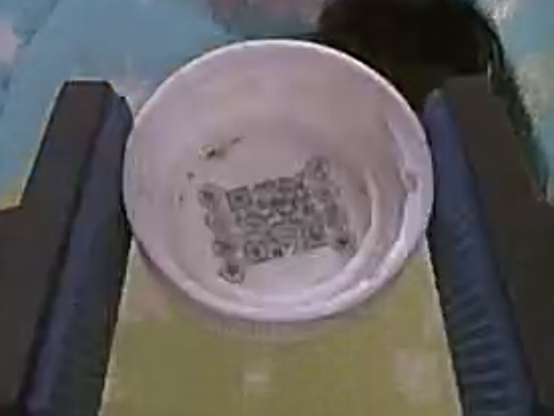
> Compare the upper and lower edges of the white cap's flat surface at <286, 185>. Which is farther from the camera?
Upper.
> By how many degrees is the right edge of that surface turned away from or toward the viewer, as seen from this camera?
Away by 5 deg.
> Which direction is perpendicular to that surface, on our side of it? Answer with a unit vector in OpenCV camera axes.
x=0.09, y=-0.17, z=-0.98
